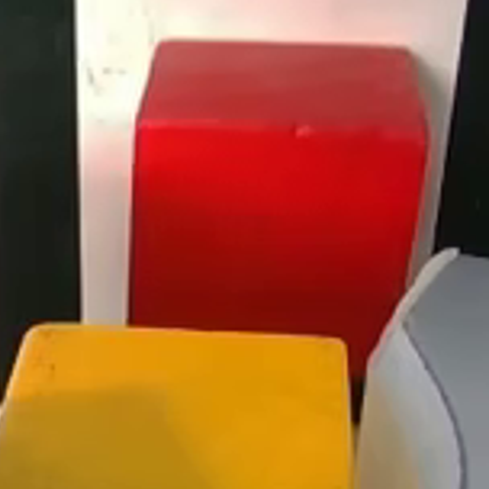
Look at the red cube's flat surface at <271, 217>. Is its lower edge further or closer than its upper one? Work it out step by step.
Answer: Normal (right, down, forward): (-0.07, 0.39, -0.92)
Result: further
